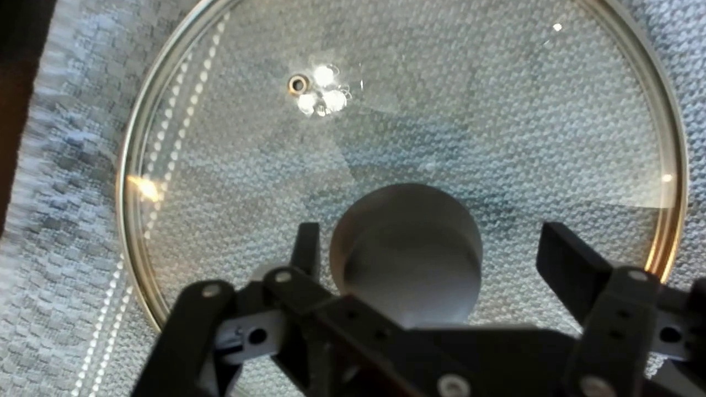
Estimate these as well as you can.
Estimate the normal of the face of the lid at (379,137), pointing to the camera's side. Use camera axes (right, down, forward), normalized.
(0.00, 0.28, -0.96)

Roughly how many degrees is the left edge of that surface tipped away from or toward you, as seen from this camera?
4 deg toward

